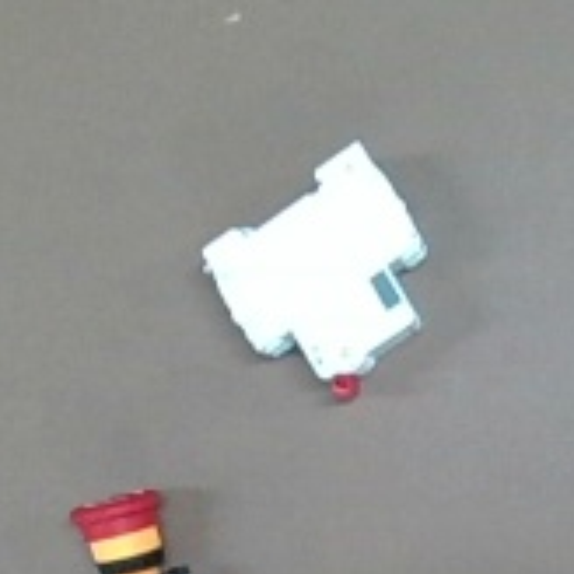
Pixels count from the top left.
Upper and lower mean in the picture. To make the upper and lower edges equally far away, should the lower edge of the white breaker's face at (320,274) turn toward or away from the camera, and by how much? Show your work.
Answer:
Normal (right, down, forward): [-0.18, -0.08, -0.98]
Result: turn it away from the camera by 5°
